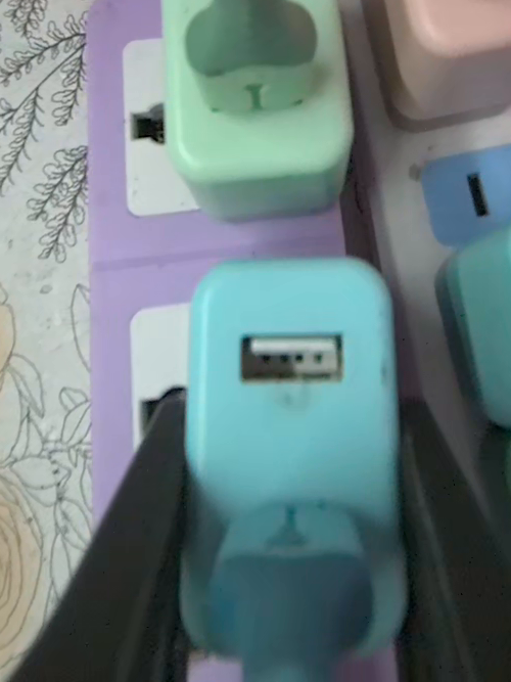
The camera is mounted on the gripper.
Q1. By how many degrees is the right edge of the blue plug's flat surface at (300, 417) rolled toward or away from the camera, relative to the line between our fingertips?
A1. Toward by 3 deg

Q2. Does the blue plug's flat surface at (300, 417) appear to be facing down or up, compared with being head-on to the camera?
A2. Down

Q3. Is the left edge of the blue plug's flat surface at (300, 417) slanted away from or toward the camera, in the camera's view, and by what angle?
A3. Away by 2 deg

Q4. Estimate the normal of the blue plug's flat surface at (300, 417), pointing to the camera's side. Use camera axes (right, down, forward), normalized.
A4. (-0.09, 0.08, -0.99)

